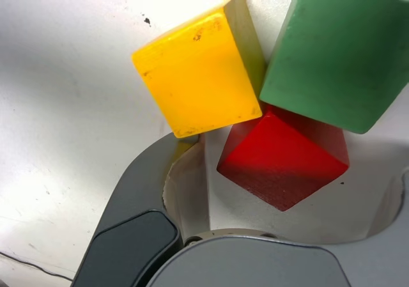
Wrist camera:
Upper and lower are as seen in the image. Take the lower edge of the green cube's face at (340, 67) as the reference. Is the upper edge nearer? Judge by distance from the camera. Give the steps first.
Normal (right, down, forward): (-0.30, 0.56, -0.77)
Result: yes
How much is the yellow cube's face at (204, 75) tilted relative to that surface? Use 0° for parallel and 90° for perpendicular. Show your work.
Normal (right, down, forward): (-0.26, 0.57, -0.78)
Other normal: (-0.30, 0.56, -0.77)
Result: 2°
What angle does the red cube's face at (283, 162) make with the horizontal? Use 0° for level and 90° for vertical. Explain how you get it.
Normal (right, down, forward): (-0.28, 0.57, -0.78)
Up: (-0.27, 0.57, -0.78)
Result: 0°
